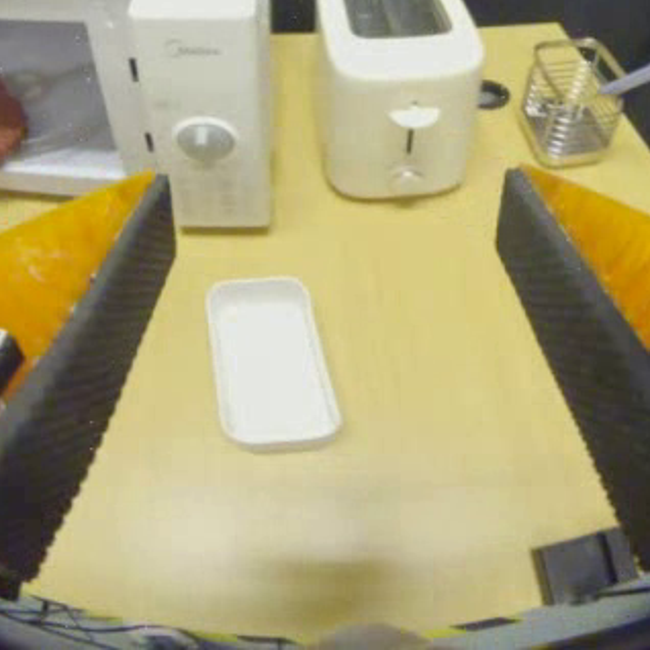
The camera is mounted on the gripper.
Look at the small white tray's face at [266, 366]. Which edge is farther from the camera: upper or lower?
the upper edge
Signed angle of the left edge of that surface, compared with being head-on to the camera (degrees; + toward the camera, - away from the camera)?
-4
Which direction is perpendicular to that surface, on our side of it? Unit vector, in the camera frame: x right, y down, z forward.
x=0.00, y=-0.46, z=-0.89
